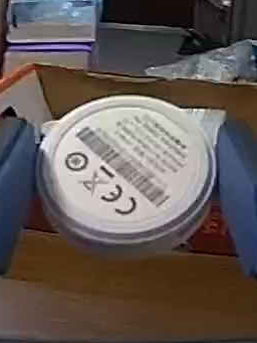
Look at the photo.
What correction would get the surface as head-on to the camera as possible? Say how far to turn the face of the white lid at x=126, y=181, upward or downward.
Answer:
turn it 33° down
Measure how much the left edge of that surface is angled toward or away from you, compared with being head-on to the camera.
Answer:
2° away
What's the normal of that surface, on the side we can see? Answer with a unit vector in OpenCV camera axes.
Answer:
x=-0.03, y=-0.55, z=-0.83
